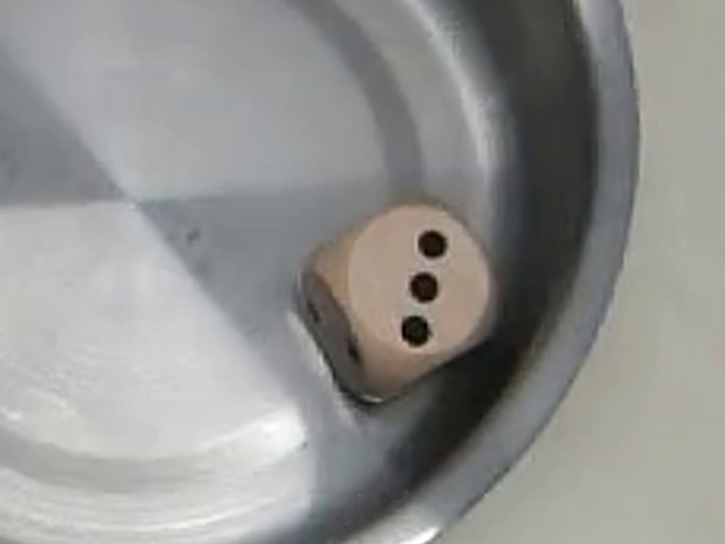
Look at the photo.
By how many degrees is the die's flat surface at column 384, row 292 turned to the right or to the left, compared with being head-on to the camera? 12° right
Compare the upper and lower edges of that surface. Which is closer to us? lower
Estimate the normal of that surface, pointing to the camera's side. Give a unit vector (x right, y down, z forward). [0.19, -0.28, -0.94]
